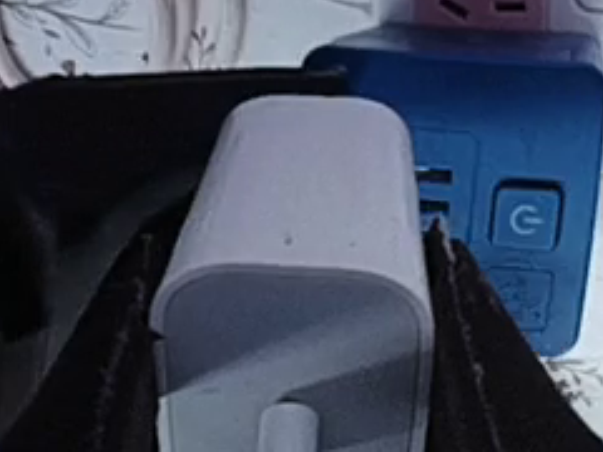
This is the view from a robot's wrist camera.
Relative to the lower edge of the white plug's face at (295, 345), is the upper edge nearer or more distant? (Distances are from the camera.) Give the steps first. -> Normal (right, down, forward): (-0.03, 0.49, -0.87)
Result: nearer
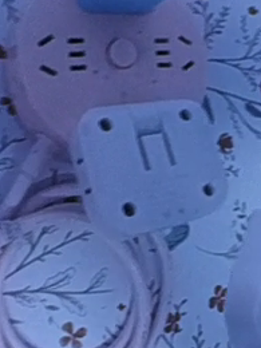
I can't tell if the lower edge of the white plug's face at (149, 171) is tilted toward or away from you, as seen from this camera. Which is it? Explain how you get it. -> Normal (right, down, forward): (0.38, -0.30, -0.87)
Result: toward me
